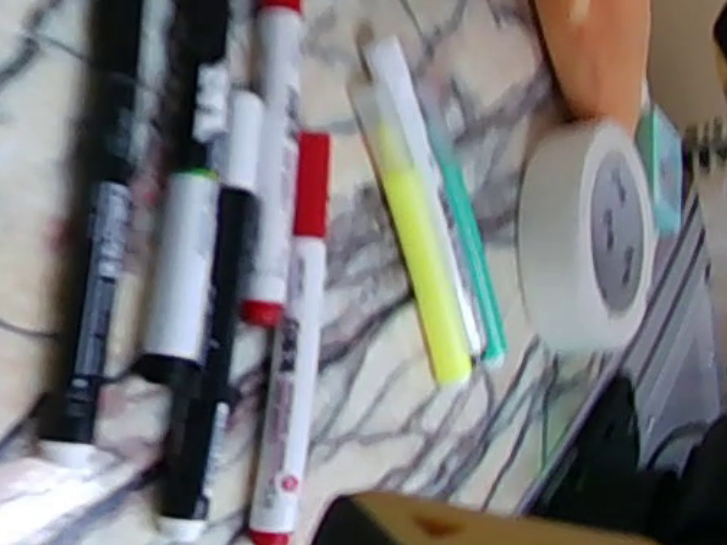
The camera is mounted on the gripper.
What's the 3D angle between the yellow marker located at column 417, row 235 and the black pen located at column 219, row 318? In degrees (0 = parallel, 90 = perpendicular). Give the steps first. Ends: upper column 366, row 87; lower column 459, row 383
Axis, lower to upper (right, down, forward): x=-0.33, y=-0.89, z=-0.32
Other ends: upper column 253, row 92; lower column 170, row 539
Other axis, lower to upper: x=0.12, y=-0.98, z=0.18
Result: 39 degrees
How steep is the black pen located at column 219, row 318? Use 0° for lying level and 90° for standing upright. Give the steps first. Ends: lower column 170, row 539; upper column 253, row 92
Axis, upper to lower (right, down, forward): x=-0.12, y=0.98, z=-0.18
Up: x=0.78, y=-0.05, z=-0.62
Result: 1 degree
